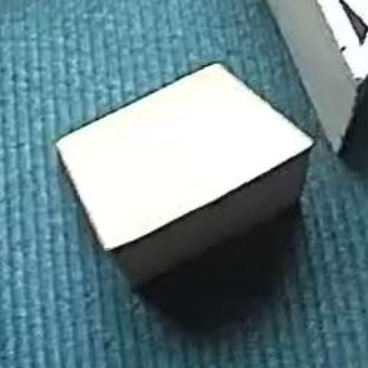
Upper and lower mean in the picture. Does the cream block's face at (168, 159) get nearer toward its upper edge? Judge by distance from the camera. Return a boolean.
False
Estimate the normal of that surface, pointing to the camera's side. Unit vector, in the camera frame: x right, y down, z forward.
x=-0.38, y=-0.78, z=-0.50
